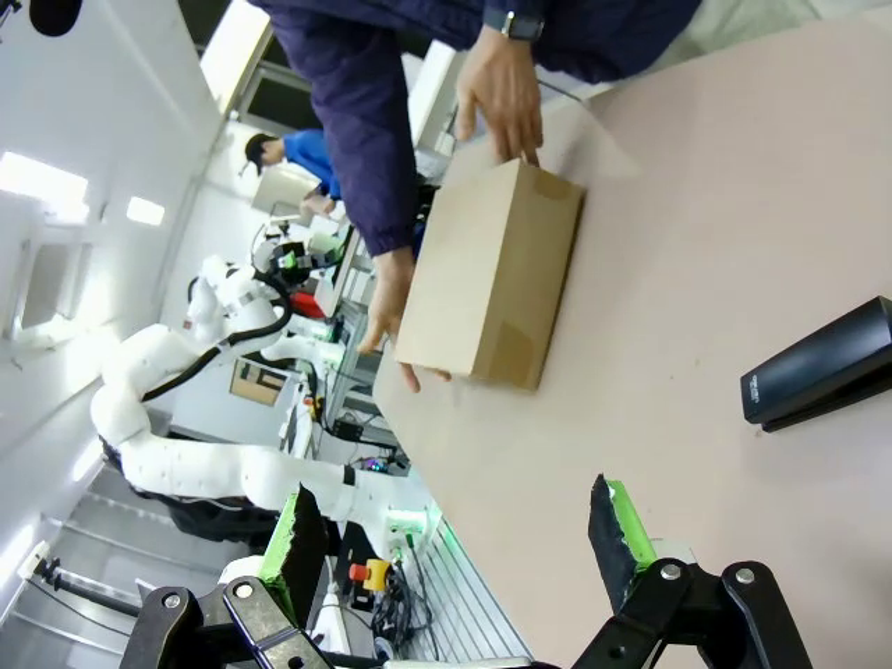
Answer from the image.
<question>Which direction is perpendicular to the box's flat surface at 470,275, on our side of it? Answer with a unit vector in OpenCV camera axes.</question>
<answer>(-0.88, -0.24, -0.40)</answer>
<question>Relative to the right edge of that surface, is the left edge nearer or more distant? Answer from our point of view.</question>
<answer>More distant.</answer>
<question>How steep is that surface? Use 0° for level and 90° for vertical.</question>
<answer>4 degrees.</answer>
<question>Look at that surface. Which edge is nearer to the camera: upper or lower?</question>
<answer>The lower edge.</answer>
